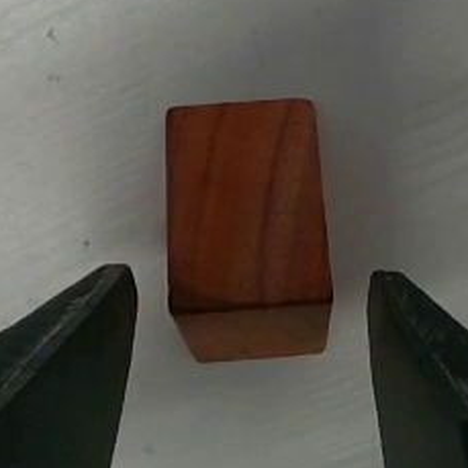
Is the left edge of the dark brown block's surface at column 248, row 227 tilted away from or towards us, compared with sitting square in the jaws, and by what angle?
0 degrees
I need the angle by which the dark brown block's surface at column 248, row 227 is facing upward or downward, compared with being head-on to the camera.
9 degrees upward
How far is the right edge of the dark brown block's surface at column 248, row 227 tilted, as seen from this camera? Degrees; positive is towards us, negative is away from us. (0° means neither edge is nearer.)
2
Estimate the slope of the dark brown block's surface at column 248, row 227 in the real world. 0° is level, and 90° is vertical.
33 degrees
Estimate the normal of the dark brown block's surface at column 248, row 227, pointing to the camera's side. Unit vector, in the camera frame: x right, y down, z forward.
x=-0.06, y=-0.16, z=-0.99
